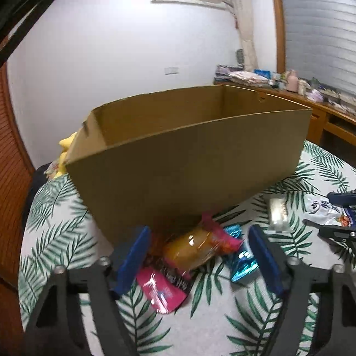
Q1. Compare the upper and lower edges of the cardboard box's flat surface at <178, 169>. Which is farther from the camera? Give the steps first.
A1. Normal (right, down, forward): x=0.40, y=0.55, z=-0.74
Result: Lower

